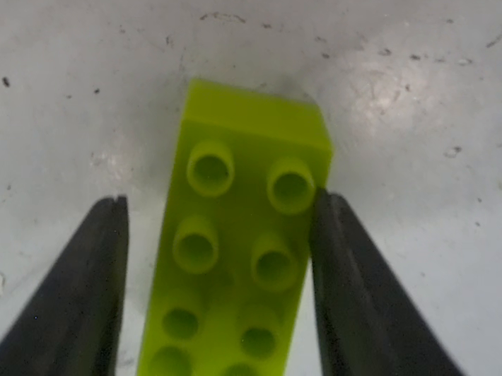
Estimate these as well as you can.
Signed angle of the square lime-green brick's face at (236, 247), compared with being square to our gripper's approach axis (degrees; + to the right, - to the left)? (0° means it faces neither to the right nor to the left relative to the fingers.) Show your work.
Normal (right, down, forward): [0.02, 0.46, -0.89]
Fingers: [-0.04, -0.78, 0.62]
Result: -2
